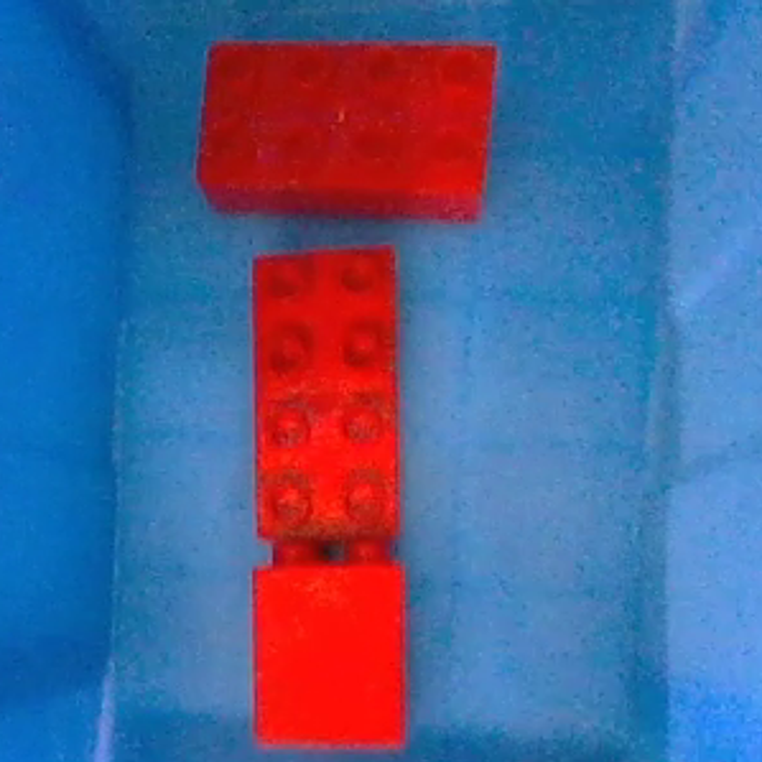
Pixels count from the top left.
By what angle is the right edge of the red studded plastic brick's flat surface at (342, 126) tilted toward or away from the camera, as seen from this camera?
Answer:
5° toward
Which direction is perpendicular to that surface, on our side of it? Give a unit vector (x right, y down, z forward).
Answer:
[-0.04, -0.06, -1.00]
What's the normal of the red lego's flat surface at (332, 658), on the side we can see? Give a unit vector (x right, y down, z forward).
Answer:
[-0.01, -0.19, -0.98]
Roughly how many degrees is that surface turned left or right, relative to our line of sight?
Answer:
3° left
